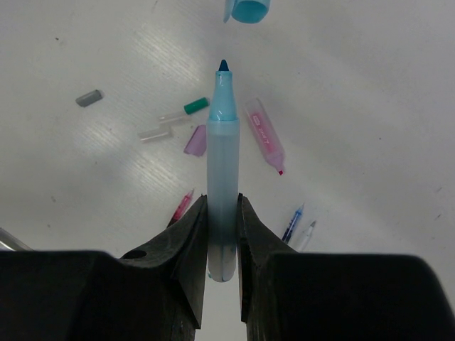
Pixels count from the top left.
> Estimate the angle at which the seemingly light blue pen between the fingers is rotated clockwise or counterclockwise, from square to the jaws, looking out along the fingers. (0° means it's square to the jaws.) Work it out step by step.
Ends: upper (224, 60); lower (221, 281)
Axis, lower to upper (right, down, forward): [0.01, -0.97, -0.26]
Fingers: [0.02, -0.77, 0.64]
Result: Clockwise by 2°.
